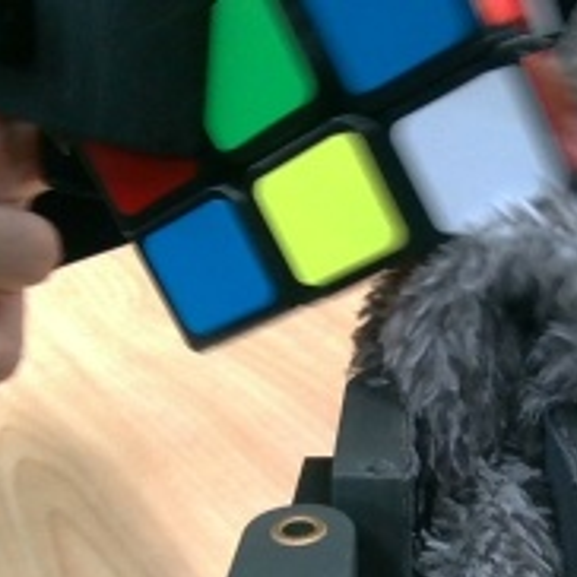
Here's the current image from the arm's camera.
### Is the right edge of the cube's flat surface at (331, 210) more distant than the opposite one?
No

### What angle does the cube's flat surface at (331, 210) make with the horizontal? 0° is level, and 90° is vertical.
75°

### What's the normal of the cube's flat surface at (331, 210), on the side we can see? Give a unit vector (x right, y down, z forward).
x=-0.30, y=0.25, z=-0.92

